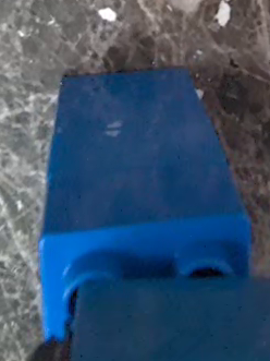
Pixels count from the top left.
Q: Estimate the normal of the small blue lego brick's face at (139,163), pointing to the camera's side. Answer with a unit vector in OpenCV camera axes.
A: [-0.04, -0.91, -0.42]
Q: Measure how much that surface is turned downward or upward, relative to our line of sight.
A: up by 66 degrees
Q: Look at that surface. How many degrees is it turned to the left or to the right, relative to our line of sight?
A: left by 6 degrees
